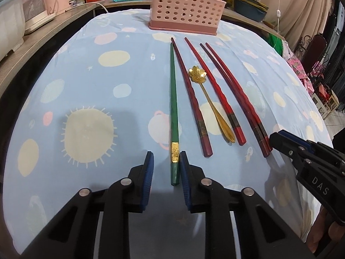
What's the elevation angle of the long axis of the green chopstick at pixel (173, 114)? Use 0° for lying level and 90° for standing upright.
0 degrees.
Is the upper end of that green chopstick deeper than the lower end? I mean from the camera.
Yep.
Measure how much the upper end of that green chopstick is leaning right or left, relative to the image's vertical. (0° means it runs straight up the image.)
1 degree left.
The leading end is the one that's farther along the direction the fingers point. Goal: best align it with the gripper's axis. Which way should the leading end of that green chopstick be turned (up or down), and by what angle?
Turn it 41 degrees down.
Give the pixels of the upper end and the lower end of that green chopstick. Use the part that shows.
(171, 43) and (174, 185)
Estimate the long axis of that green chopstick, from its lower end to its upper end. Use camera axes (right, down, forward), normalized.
(-0.01, -0.88, 0.48)
